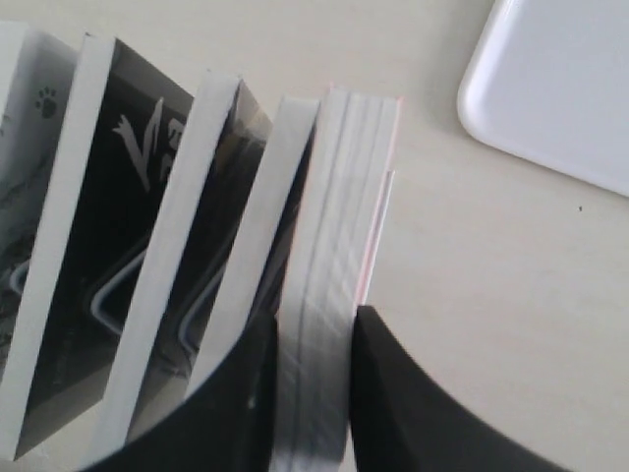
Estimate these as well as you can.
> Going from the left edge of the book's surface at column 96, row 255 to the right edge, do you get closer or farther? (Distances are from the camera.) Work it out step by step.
Normal (right, down, forward): (0.96, 0.27, -0.08)
Result: Farther
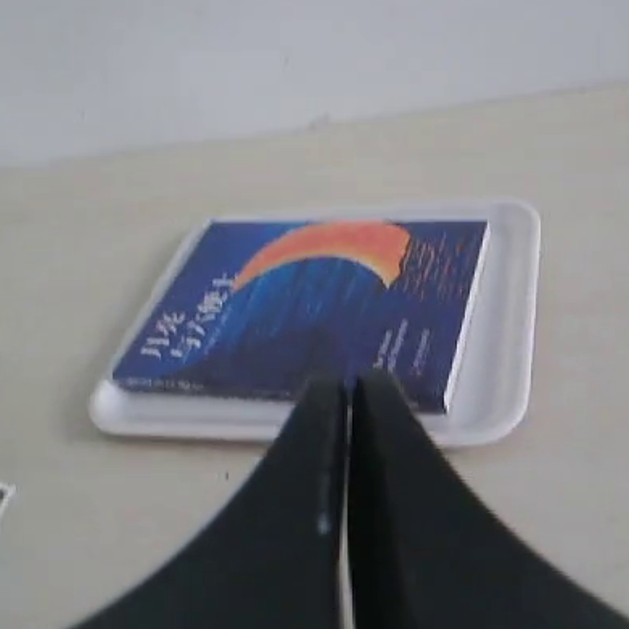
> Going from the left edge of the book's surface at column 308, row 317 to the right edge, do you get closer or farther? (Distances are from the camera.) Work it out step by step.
Normal (right, down, forward): (-0.28, -0.70, -0.66)
Result: Closer
